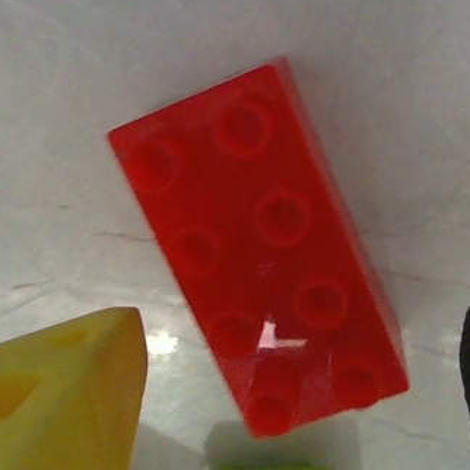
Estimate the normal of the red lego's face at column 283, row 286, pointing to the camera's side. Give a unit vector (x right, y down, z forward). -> x=-0.13, y=0.42, z=-0.90
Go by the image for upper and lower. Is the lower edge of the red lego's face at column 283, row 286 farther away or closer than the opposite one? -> farther away
